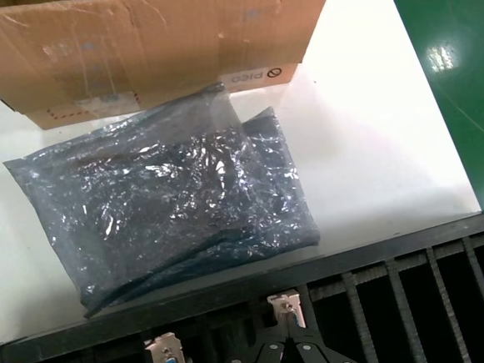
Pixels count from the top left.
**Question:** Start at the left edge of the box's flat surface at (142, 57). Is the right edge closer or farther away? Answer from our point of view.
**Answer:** Farther away.

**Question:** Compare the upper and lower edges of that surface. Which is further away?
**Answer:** Lower.

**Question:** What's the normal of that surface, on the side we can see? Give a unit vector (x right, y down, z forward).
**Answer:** (0.27, 0.93, -0.23)

